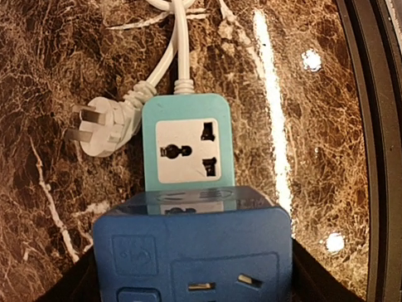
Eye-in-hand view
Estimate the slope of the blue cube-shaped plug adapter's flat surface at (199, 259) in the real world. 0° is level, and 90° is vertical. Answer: 4°
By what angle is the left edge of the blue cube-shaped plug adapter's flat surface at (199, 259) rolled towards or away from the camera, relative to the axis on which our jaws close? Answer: away from the camera by 1°
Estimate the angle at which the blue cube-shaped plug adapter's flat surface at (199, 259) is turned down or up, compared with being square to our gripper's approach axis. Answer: up by 32°
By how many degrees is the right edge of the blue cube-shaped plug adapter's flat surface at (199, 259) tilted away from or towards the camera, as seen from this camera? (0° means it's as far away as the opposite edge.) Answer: 0°
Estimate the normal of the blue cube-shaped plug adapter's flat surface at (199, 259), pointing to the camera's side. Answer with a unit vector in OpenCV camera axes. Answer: [0.00, 0.02, -1.00]
